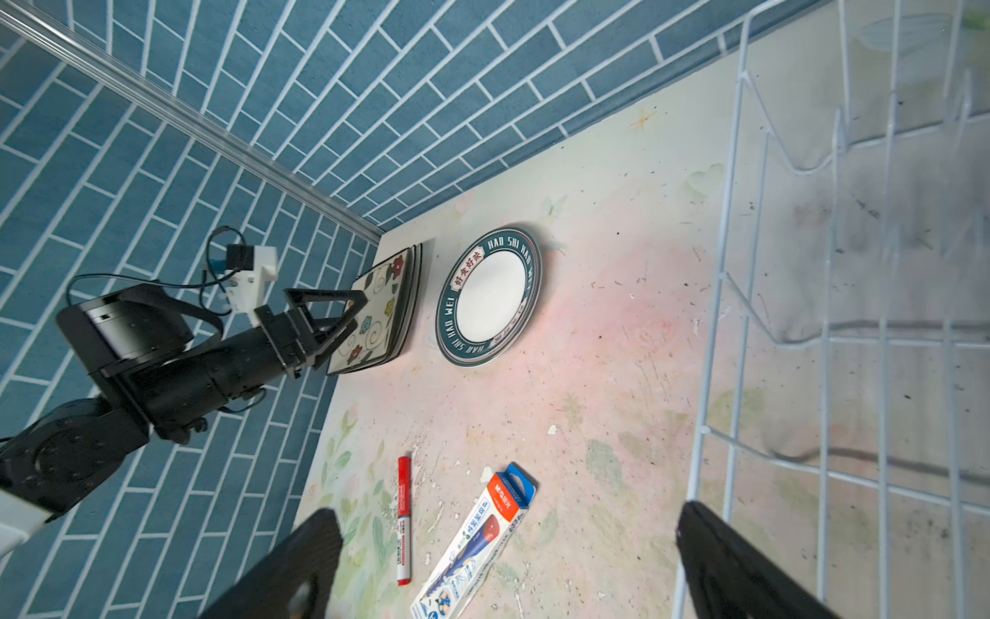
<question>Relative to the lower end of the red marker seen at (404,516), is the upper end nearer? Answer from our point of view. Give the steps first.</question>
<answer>Ends: upper (404,456); lower (403,585)
Axis, lower to upper (right, down, forward): [-0.14, -0.78, 0.61]
Result: No.</answer>
